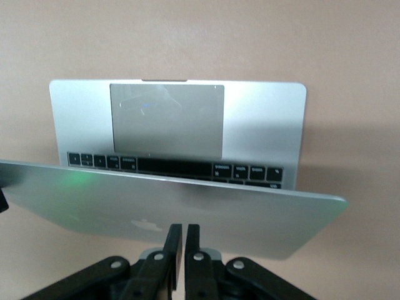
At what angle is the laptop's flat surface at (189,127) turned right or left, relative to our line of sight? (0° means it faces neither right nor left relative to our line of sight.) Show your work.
Normal (right, down, forward): x=-0.19, y=0.24, z=-0.95
Result: 13° left
